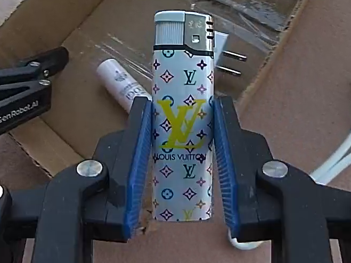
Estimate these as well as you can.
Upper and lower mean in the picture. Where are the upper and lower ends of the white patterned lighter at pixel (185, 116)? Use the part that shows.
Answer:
(188, 10) and (181, 222)
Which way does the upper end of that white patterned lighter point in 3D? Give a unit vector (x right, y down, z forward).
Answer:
x=0.03, y=-0.99, z=-0.10
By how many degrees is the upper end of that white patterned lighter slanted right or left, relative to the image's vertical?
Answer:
2 deg right
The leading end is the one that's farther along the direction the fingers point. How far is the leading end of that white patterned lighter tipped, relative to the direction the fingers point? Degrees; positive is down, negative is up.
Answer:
-62
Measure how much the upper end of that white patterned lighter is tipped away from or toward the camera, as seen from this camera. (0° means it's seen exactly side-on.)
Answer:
3 deg toward
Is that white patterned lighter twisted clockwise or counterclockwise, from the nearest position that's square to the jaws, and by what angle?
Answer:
2 deg clockwise
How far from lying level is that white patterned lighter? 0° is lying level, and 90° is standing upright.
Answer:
18 deg
